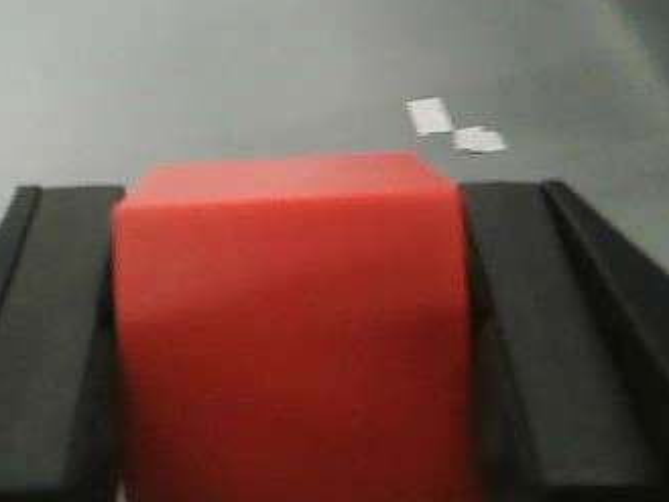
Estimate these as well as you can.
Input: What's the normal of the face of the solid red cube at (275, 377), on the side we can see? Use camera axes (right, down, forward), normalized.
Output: [0.09, 0.41, -0.91]
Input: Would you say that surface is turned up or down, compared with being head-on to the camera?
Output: Down
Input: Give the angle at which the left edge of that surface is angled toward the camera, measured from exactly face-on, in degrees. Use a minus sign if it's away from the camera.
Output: 3
